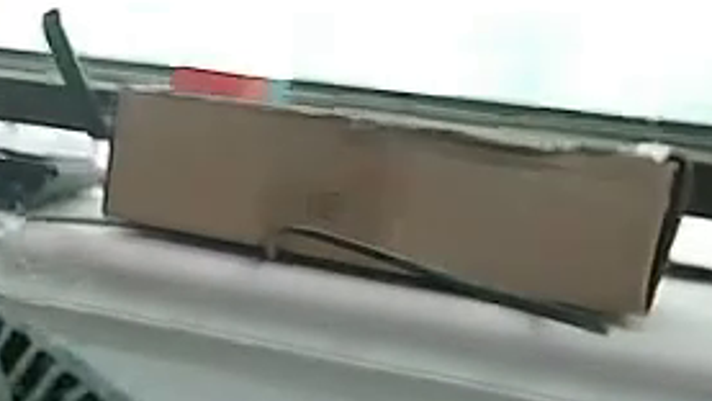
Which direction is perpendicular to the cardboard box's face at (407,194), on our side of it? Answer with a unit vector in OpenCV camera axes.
(-0.17, 0.11, -0.98)
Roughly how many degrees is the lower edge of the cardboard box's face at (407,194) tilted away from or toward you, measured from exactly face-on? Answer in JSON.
{"direction": "away", "degrees": 6}
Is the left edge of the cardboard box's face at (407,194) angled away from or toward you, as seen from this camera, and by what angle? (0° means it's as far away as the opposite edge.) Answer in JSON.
{"direction": "away", "degrees": 8}
